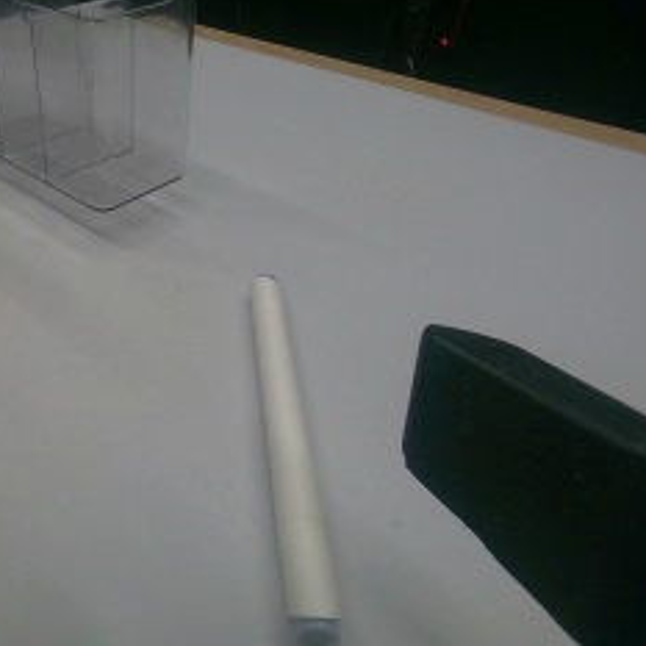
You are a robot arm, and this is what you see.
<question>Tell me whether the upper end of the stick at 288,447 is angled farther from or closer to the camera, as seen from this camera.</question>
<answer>farther</answer>
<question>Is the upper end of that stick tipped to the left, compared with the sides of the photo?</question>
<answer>yes</answer>
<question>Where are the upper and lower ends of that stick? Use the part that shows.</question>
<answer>261,275 and 319,644</answer>
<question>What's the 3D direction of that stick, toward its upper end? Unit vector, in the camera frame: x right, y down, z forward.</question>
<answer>x=-0.15, y=-0.61, z=0.78</answer>
